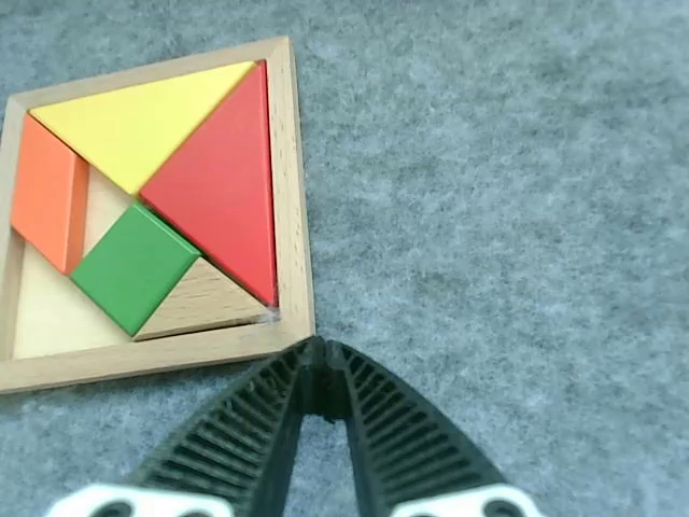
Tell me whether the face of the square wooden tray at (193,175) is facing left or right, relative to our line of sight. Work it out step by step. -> Normal (right, down, forward): (-0.20, -0.29, -0.94)
Result: left
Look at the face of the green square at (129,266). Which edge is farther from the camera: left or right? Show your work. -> Normal (right, down, forward): (-0.21, -0.28, -0.93)
Result: left
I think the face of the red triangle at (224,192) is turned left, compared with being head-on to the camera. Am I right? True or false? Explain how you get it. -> Normal (right, down, forward): (-0.18, -0.30, -0.94)
Result: true
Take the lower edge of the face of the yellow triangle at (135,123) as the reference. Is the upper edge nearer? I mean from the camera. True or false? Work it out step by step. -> Normal (right, down, forward): (-0.20, -0.32, -0.93)
Result: false
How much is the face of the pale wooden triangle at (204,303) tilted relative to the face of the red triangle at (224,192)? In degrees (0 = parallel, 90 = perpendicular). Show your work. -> Normal (right, down, forward): (-0.19, -0.28, -0.94)
Other normal: (-0.18, -0.30, -0.94)
Result: 2°
